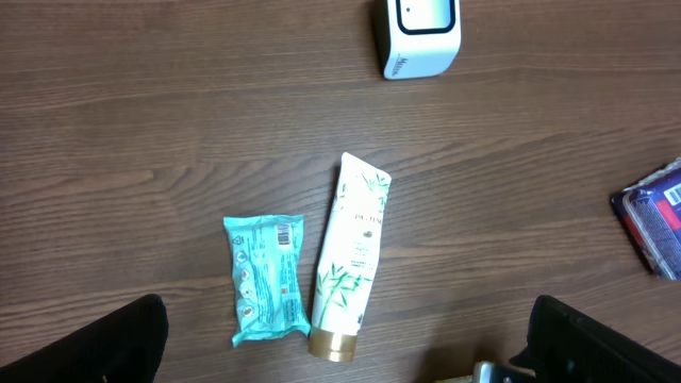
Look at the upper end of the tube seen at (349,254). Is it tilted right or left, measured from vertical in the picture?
Right.
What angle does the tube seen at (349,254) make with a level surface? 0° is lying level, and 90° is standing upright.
2 deg.
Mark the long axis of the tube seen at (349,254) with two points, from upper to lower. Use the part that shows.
(365,156) and (331,360)
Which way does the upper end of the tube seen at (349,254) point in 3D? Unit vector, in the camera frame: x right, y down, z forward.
(0.17, -0.95, 0.25)
